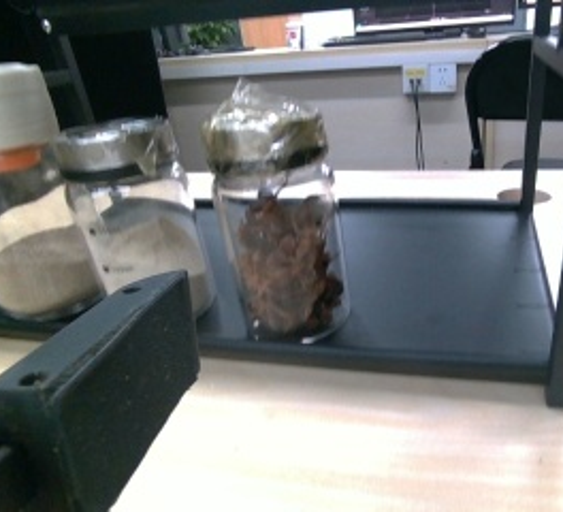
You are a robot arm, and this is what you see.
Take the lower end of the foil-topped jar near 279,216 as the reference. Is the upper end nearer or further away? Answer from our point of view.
nearer
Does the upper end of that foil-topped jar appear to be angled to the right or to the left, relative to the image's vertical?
left
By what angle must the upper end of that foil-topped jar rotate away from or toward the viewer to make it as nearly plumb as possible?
turn it 2° toward the viewer
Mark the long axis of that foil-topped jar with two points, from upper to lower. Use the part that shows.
257,80 and 300,344
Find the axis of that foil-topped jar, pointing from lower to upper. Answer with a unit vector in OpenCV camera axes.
(-0.15, -0.90, -0.41)
